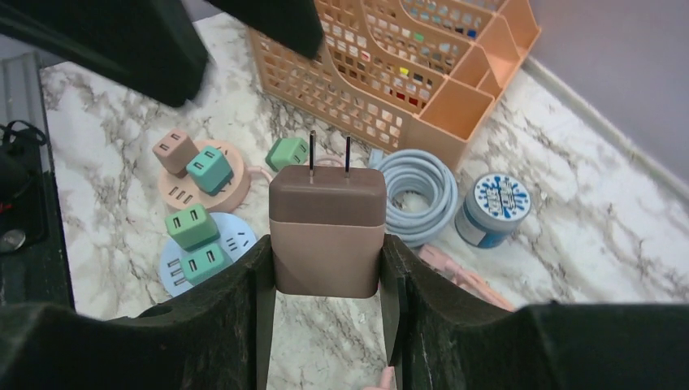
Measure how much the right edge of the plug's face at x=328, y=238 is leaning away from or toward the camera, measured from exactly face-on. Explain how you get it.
Normal (right, down, forward): (-0.02, 0.35, -0.94)
Result: 4 degrees toward the camera
